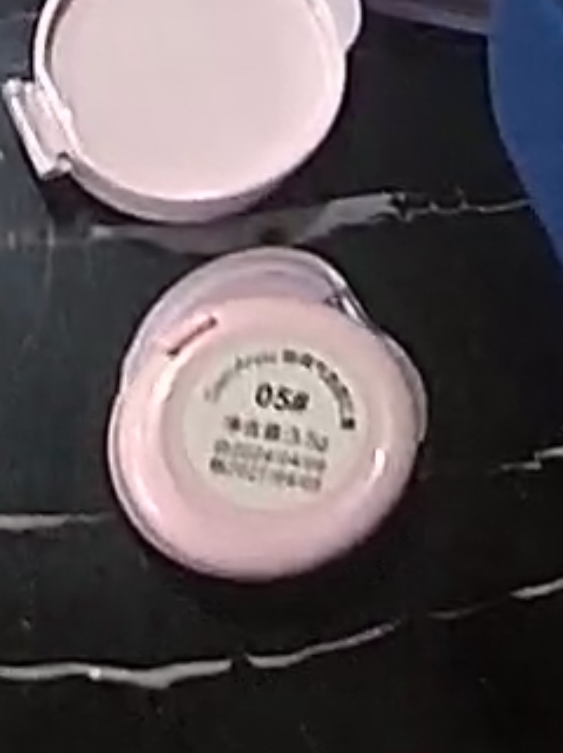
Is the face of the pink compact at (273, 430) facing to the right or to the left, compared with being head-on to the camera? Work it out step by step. Normal (right, down, forward): (0.17, -0.19, -0.97)
Result: Right
